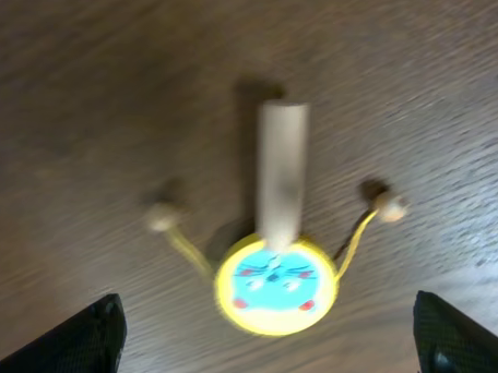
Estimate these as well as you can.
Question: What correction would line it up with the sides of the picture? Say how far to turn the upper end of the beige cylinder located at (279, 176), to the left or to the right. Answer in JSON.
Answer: {"turn": "left", "degrees": 1}

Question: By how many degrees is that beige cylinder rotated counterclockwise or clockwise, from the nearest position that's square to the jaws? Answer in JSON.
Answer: {"direction": "none", "degrees": 0}

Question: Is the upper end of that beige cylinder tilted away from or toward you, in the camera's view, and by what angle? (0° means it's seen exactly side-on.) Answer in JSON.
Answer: {"direction": "toward", "degrees": 13}

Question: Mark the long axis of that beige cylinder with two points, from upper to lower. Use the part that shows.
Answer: (281, 100) and (277, 251)

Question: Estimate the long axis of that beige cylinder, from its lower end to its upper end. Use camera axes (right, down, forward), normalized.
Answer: (0.01, -0.97, -0.24)

